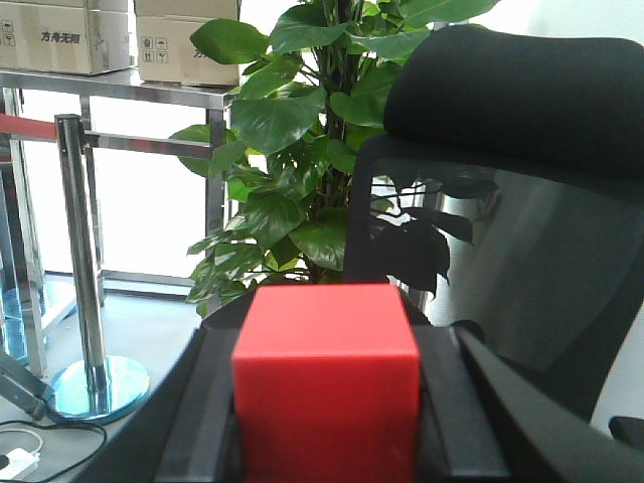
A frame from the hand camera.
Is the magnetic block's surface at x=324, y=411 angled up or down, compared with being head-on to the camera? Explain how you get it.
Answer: Normal (right, down, forward): x=0.00, y=0.38, z=-0.93
Result: Down
